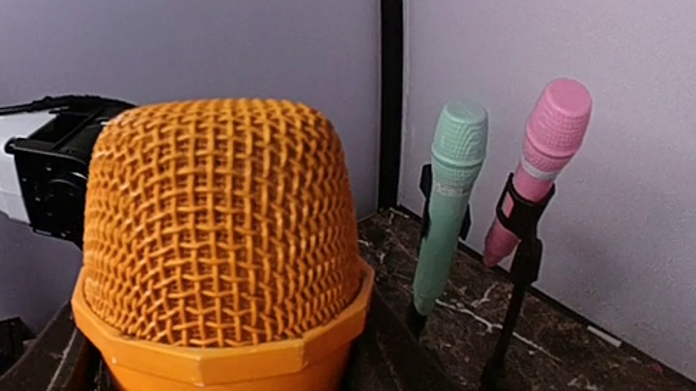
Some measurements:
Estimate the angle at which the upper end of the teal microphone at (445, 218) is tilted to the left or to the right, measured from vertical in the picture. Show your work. Ends: upper (467, 100); lower (414, 335)
Result: Right by 13 degrees
